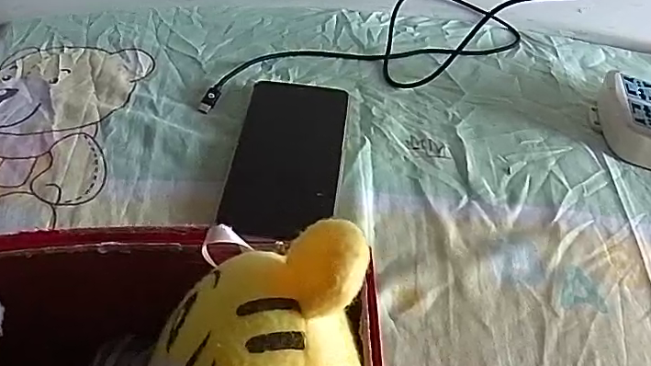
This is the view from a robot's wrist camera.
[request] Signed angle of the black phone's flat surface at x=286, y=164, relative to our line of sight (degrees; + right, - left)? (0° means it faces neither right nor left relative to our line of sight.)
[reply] 3
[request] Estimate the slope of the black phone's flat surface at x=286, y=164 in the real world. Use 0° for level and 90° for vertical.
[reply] 1°
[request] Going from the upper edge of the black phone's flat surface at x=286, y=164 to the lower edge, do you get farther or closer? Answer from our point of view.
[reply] closer
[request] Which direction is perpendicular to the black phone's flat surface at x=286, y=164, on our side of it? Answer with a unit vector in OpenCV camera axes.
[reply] (0.08, -0.71, -0.70)
